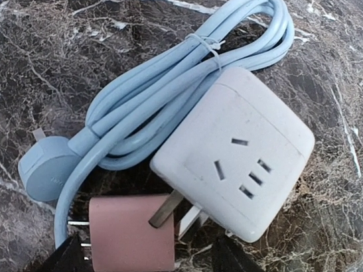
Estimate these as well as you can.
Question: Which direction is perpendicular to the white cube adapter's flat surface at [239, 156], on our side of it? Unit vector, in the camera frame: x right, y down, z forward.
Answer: x=0.15, y=-0.15, z=-0.98

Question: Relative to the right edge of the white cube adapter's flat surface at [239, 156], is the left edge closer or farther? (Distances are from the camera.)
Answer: Closer.

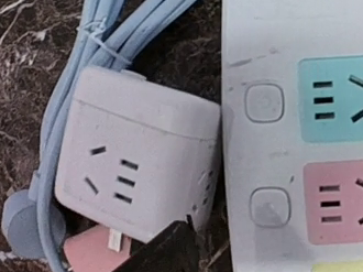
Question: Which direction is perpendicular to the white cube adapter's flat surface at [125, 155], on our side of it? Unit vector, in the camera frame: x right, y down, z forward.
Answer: x=-0.32, y=0.01, z=-0.95

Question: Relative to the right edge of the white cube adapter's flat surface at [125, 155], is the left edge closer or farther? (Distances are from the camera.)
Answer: Farther.

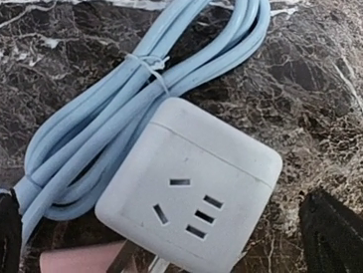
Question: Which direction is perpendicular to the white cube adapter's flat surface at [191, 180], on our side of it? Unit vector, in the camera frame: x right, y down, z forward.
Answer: x=0.13, y=-0.18, z=-0.97

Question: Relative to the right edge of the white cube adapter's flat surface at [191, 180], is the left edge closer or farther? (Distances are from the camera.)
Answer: Closer.

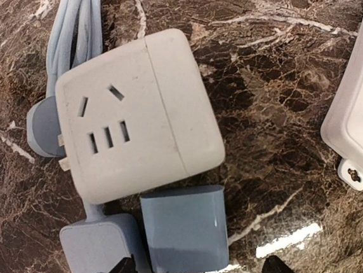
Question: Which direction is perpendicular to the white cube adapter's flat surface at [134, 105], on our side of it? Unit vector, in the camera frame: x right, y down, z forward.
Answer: x=-0.09, y=-0.08, z=-0.99

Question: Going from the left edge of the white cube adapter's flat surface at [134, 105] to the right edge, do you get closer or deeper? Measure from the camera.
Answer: Closer.

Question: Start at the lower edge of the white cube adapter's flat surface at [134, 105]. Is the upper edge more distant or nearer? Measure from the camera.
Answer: More distant.

